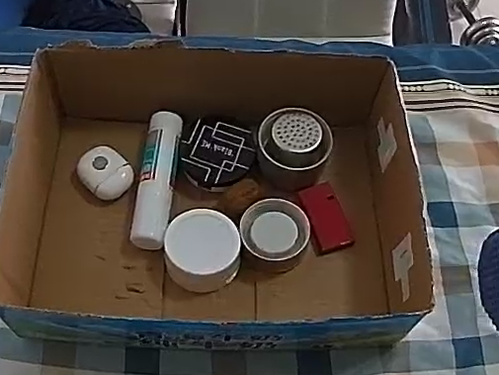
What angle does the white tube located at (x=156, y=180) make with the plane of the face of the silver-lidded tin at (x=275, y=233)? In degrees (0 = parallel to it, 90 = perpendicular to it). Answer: 2°
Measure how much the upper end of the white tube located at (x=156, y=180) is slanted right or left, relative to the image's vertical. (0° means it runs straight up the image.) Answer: right by 8°
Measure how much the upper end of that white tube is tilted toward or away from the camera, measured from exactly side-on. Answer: away by 27°
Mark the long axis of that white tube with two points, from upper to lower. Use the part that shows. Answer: (x=166, y=111) and (x=147, y=250)
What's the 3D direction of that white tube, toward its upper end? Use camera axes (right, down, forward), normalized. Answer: (0.04, -0.89, 0.45)
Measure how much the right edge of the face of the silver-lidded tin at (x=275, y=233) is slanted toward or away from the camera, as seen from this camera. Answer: away by 6°
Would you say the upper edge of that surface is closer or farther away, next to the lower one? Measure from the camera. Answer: farther away
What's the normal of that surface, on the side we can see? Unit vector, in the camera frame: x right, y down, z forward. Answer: (0.06, -0.48, -0.87)
